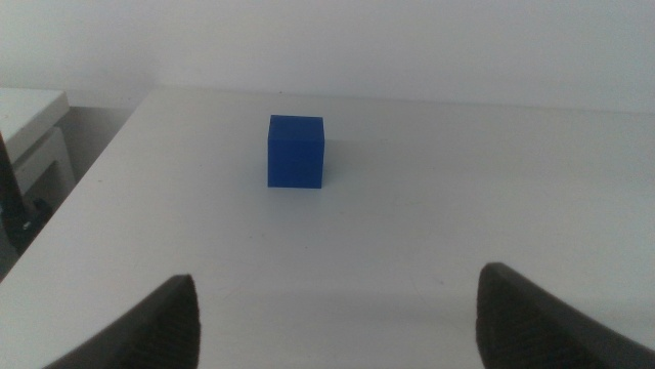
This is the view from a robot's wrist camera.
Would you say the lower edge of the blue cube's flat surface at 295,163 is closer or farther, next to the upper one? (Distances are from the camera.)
Farther.
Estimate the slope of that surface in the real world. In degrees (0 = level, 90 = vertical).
85°.
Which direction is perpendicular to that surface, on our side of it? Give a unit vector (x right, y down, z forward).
(0.03, 0.61, -0.79)
